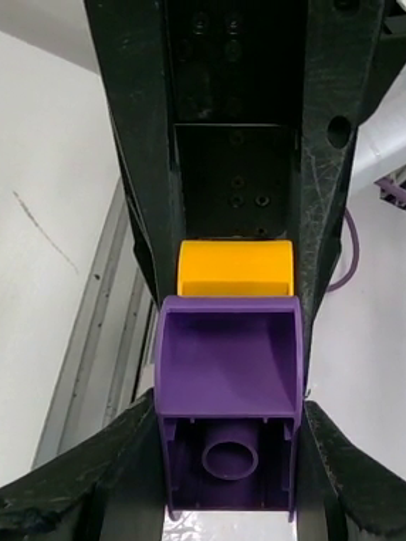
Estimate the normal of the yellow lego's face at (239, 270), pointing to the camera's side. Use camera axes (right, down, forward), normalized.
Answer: [-0.07, -0.50, -0.86]
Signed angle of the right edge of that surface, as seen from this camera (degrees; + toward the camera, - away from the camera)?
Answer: 1
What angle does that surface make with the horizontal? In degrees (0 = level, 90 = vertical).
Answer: 26 degrees
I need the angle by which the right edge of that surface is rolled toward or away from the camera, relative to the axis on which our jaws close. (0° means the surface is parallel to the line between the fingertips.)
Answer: Away from the camera by 1 degree
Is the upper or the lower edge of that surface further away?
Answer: The upper edge
